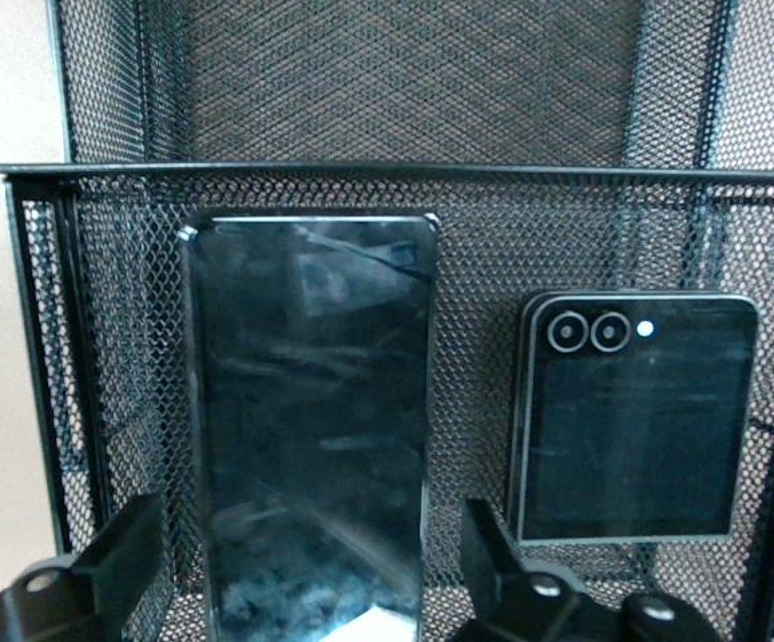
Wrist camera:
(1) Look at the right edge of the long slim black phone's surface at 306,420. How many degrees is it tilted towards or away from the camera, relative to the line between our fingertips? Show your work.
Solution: Normal (right, down, forward): (0.14, 0.21, -0.97)
Line between the fingertips: (1.00, -0.01, 0.08)
Result: away by 3 deg
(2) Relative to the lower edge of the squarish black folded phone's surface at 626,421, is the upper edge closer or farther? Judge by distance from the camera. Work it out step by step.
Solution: Normal (right, down, forward): (0.10, 0.19, -0.98)
Result: closer
